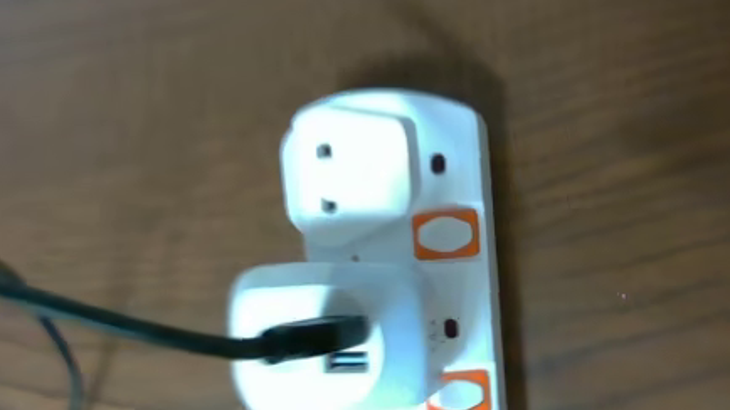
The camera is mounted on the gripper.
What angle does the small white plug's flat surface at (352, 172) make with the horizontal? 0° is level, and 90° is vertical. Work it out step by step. Normal (right, down, forward): x=-0.41, y=-0.04, z=-0.91
Up: x=-0.41, y=-0.05, z=-0.91
Result: 1°.
